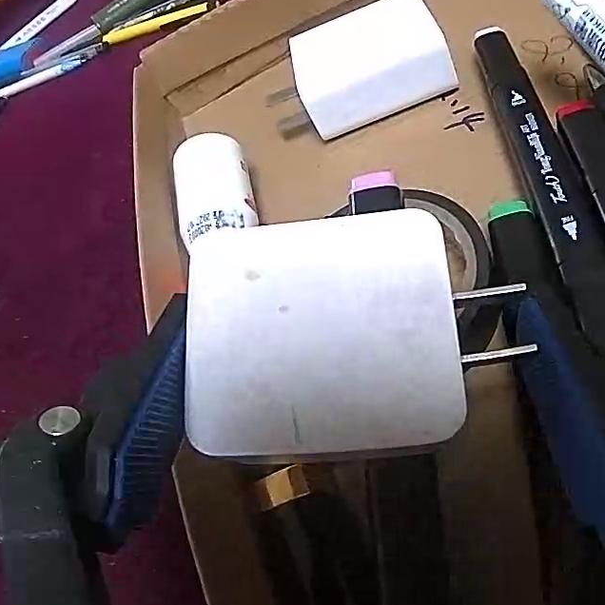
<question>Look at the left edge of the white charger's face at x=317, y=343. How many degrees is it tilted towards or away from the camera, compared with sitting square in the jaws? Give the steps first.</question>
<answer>Normal (right, down, forward): [-0.15, -0.22, -0.96]
Line between the fingertips: [1.00, 0.02, -0.08]
Result: away by 4 degrees</answer>
